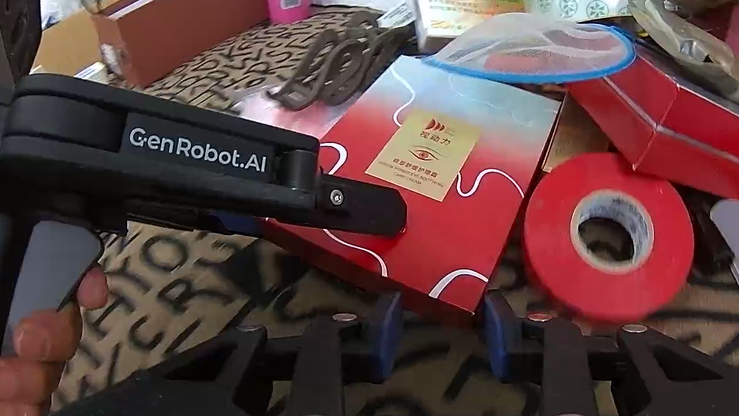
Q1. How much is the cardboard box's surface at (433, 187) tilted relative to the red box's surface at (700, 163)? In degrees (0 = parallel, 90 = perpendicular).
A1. 75°

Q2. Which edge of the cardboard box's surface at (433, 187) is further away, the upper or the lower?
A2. Upper

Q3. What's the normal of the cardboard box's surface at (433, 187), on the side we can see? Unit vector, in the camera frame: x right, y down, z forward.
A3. (-0.03, -0.61, -0.79)

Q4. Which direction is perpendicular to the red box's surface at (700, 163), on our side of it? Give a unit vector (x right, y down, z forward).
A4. (-0.03, 0.61, -0.79)

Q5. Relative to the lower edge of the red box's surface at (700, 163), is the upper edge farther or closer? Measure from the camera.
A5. Closer

